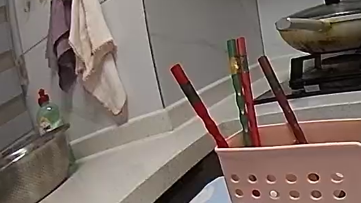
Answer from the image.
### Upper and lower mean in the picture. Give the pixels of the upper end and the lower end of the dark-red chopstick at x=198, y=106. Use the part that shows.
x=173, y=65 and x=224, y=148

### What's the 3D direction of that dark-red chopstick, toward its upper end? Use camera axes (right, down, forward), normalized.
[-0.56, -0.83, 0.00]

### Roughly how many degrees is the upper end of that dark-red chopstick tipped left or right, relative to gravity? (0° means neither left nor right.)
Left by 18°.

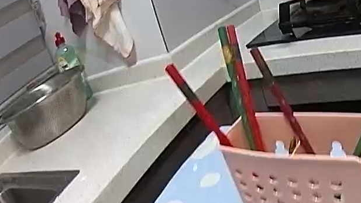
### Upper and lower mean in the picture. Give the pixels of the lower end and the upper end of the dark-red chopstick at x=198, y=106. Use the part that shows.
x=230, y=148 and x=167, y=64

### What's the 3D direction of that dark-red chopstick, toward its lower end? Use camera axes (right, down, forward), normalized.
[0.61, 0.78, 0.12]

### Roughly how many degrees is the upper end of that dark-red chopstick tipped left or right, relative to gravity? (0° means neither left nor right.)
Left by 16°.

